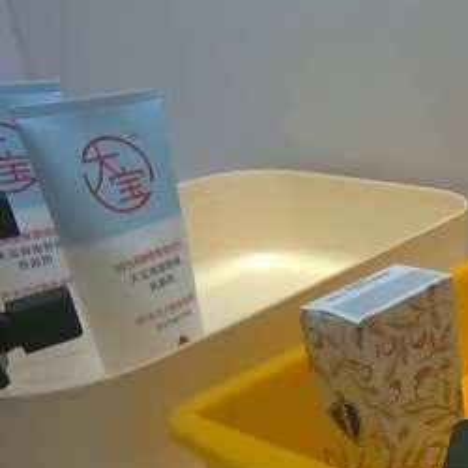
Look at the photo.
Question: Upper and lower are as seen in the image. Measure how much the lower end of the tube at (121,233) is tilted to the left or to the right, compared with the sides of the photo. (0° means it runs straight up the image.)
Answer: 15° right

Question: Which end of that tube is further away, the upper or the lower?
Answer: Lower

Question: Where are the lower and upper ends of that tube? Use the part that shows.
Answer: (155,362) and (85,94)

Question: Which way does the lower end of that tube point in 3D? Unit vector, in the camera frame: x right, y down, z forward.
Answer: [0.16, 0.95, 0.28]

